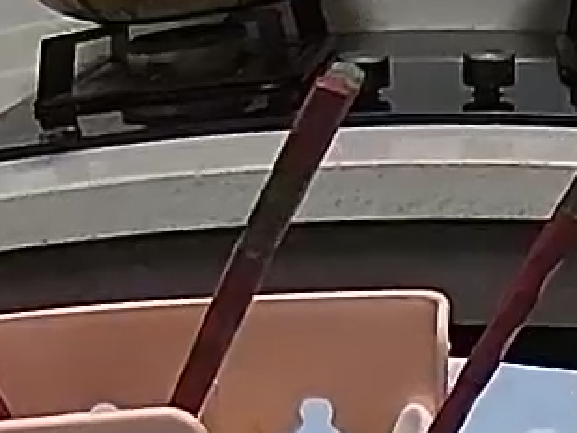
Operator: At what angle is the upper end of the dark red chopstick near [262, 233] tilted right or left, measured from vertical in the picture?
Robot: Right by 26°
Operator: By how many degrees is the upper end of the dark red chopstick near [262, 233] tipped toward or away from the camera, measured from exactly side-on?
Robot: Toward the camera by 24°
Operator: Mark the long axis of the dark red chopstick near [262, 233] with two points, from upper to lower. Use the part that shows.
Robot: [349, 62] and [182, 410]
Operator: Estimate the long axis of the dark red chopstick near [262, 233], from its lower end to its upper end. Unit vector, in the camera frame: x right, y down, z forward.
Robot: x=0.38, y=-0.85, z=-0.37
